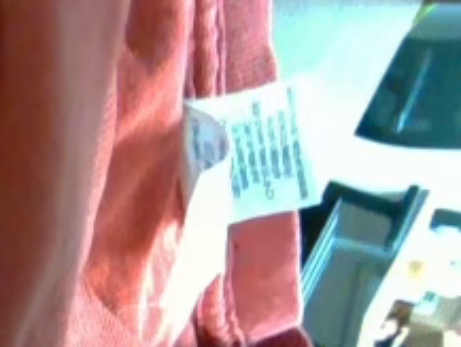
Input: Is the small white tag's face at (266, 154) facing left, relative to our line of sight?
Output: no
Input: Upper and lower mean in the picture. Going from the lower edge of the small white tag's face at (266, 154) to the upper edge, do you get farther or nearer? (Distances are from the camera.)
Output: nearer
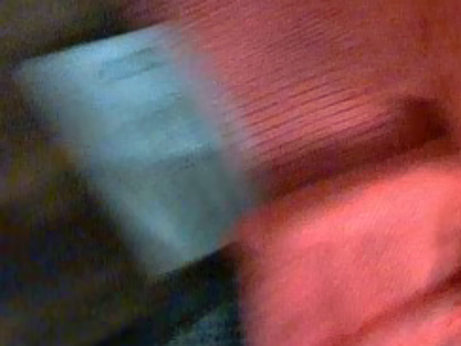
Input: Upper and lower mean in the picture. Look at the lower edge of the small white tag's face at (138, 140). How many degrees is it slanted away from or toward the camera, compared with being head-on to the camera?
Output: away by 21 degrees
